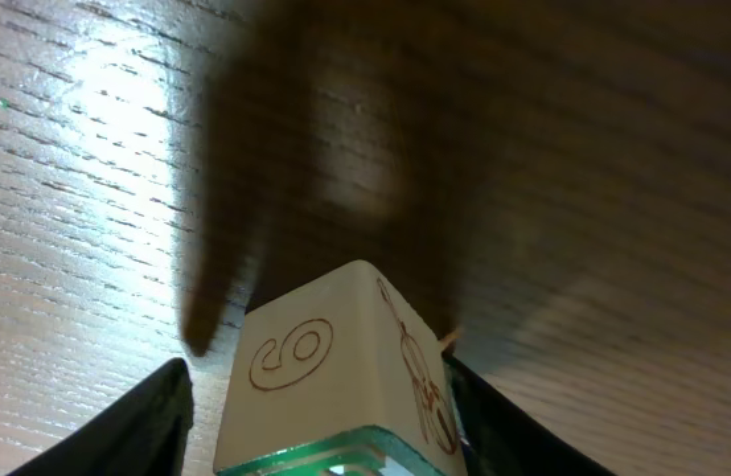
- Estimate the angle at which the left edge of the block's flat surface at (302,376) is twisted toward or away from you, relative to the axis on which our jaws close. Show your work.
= Normal (right, down, forward): x=-0.53, y=-0.57, z=-0.62
Line between the fingertips: x=0.99, y=0.01, z=0.14
Result: 38 degrees away.
